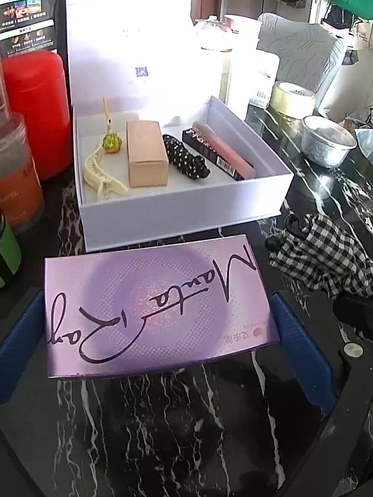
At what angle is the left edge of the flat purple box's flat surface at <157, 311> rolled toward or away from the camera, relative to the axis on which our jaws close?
2 deg toward.
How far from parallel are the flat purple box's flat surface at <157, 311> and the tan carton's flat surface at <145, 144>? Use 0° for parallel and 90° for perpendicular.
10 deg.
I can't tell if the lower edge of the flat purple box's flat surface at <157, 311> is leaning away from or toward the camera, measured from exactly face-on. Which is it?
Toward.
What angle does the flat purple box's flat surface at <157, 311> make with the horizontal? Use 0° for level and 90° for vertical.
11 deg.
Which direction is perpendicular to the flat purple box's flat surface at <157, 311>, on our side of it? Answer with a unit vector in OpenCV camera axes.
x=0.13, y=-0.45, z=-0.88
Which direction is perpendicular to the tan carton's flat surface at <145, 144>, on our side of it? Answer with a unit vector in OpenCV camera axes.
x=0.13, y=-0.60, z=-0.79
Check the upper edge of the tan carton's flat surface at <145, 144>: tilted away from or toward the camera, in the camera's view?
Away.
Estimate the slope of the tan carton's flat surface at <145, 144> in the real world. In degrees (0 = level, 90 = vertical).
2 deg.
